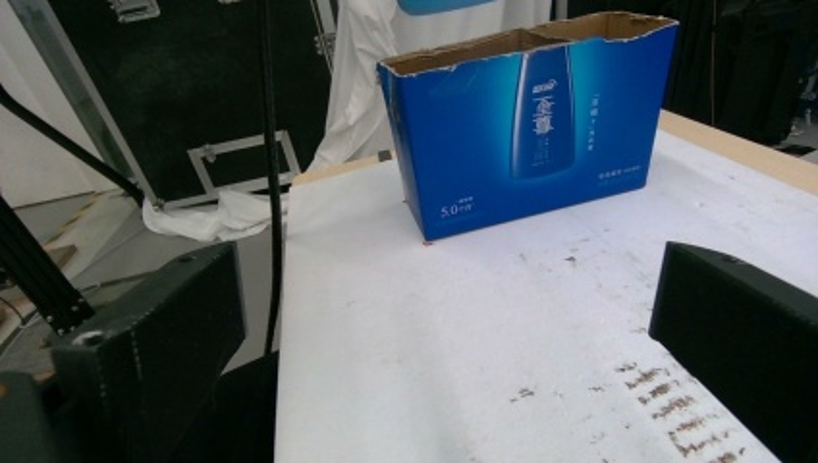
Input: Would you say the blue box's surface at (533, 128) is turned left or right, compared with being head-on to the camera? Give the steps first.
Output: Normal (right, down, forward): [0.20, 0.52, -0.83]
Result: Right
